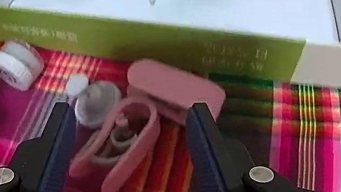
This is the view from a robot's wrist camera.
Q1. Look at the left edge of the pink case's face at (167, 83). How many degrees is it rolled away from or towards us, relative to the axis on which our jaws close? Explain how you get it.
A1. Normal (right, down, forward): [0.00, -0.46, -0.89]
Line between the fingertips: [0.99, -0.01, 0.13]
Result: 6 deg away.

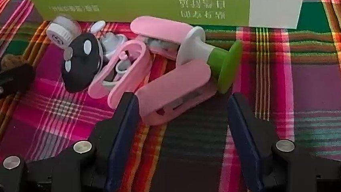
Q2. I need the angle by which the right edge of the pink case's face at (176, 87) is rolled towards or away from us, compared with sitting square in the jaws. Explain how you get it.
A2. Normal (right, down, forward): [-0.27, -0.31, -0.91]
Line between the fingertips: [1.00, 0.01, -0.04]
Result: 14 deg towards.

